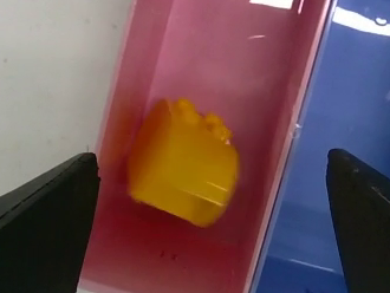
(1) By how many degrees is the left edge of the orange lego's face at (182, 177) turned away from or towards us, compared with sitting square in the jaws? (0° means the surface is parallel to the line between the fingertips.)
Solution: 0 degrees
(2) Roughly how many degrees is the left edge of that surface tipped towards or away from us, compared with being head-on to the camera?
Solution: 6 degrees away
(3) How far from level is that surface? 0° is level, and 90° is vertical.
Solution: 4 degrees
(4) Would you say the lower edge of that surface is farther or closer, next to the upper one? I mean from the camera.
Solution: farther
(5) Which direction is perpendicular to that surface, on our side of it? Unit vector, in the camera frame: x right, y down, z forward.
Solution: [-0.08, 0.09, -0.99]
